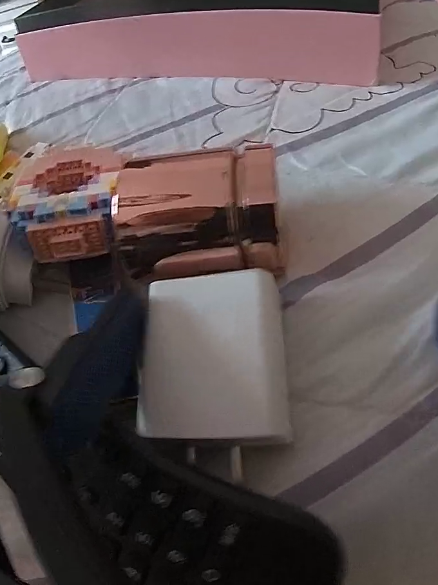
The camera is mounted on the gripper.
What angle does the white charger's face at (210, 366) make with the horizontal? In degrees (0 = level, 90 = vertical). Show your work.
Normal (right, down, forward): [-0.21, -0.50, -0.84]
Up: [-0.19, -0.52, -0.83]
Result: 2 degrees

